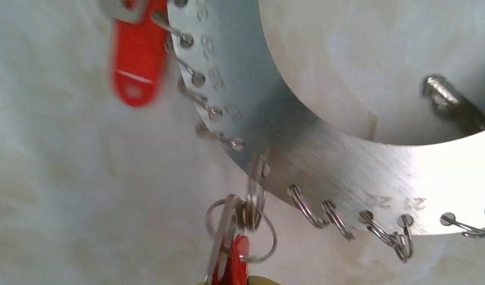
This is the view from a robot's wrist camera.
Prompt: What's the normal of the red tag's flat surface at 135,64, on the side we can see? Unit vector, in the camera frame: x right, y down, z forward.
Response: [-0.18, 0.28, -0.94]

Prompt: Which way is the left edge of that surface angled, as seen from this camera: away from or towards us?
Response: away from us

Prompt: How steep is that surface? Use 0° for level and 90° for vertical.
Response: 3°

